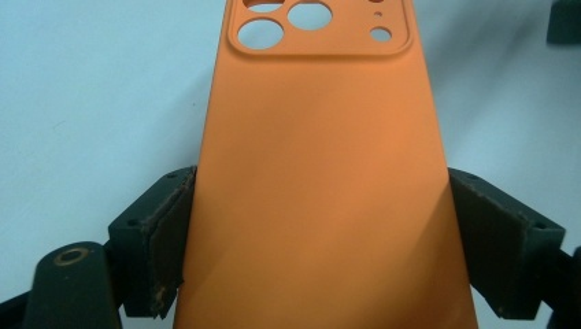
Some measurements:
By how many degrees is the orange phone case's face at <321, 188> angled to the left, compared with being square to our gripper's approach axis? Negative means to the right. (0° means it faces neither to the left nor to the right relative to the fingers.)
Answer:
0
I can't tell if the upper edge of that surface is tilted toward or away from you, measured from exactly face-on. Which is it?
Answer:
Away
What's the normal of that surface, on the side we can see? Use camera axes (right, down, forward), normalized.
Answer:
x=0.00, y=-0.39, z=-0.92
